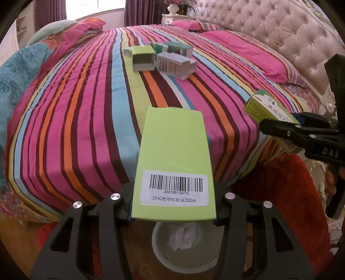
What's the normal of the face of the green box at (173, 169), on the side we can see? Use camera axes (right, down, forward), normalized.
x=0.10, y=-0.59, z=-0.80
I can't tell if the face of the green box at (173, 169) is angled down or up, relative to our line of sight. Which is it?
up
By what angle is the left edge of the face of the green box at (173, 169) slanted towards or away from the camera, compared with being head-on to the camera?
7 degrees towards
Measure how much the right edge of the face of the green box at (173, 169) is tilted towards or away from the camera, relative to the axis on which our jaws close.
5 degrees away
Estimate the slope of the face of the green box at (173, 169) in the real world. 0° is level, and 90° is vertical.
1 degree
